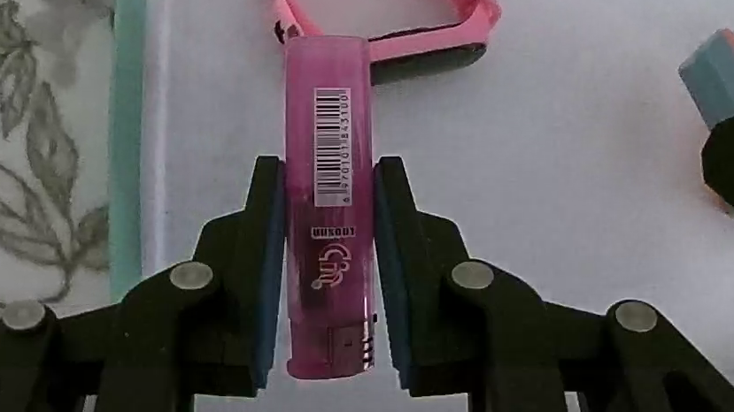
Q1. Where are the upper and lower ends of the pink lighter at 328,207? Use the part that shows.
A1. 321,35 and 335,378

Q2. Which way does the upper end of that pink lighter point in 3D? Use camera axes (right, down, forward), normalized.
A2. [-0.04, -0.98, -0.19]

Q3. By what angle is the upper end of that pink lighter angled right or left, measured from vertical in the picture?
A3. left by 2 degrees

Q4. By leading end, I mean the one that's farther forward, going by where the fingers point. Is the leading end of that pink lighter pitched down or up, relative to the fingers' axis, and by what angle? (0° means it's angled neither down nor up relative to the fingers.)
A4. up by 68 degrees

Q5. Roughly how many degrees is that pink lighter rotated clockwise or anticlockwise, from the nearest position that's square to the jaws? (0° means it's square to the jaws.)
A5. anticlockwise by 3 degrees

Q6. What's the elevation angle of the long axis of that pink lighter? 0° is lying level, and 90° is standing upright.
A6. 10 degrees

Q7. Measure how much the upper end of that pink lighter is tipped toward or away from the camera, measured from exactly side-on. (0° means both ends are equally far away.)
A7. toward by 12 degrees

